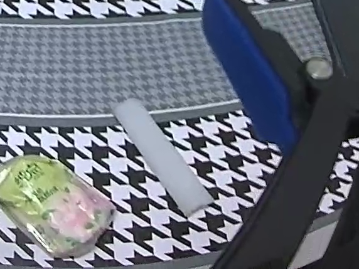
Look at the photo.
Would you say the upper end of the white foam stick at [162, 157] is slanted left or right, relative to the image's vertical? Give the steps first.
Ends: upper [123, 101]; lower [202, 211]
Result: left
